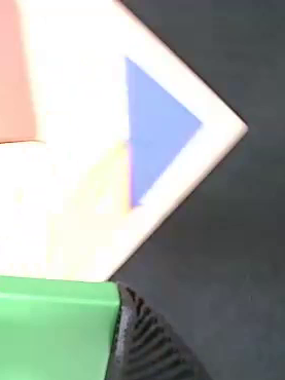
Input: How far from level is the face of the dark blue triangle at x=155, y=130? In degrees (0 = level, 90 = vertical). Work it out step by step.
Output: Normal (right, down, forward): [0.21, 0.22, -0.95]
Up: [0.18, 0.22, -0.96]
Result: 2°
